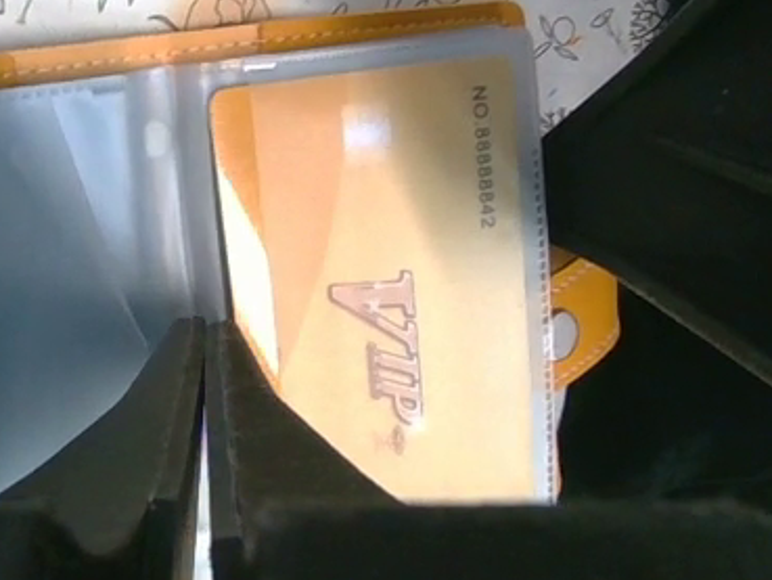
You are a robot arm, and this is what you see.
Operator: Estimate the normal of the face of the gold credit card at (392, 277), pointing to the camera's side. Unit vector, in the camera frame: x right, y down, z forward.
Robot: [0.43, 0.19, -0.88]
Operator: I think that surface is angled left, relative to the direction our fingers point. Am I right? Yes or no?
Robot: No
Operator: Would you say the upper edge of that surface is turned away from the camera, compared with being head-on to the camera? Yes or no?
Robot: No
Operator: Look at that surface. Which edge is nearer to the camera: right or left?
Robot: The left edge
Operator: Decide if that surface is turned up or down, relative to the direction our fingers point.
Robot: Up
